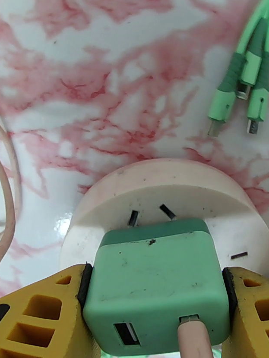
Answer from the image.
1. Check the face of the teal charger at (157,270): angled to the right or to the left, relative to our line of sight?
left
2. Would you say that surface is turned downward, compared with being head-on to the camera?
no
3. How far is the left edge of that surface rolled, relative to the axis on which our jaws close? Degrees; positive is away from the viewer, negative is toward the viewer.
9
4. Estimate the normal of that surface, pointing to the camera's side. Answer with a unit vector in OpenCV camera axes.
x=-0.17, y=-0.92, z=-0.36
